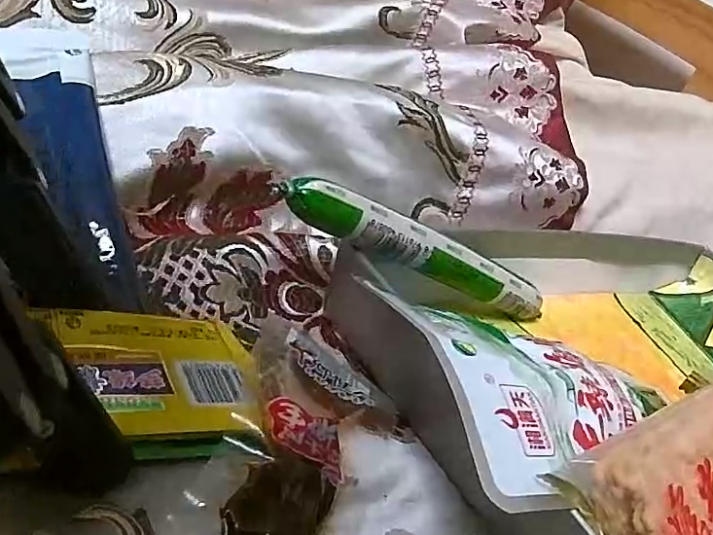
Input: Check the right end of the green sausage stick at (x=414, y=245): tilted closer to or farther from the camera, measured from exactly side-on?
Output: farther from the camera
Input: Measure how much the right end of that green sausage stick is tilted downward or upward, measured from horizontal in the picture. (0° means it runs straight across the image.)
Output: 26 degrees downward
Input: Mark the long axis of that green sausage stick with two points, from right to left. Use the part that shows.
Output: (x=542, y=311) and (x=283, y=186)
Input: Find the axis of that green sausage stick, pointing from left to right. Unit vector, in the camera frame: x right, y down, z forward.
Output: x=0.74, y=0.31, z=0.60
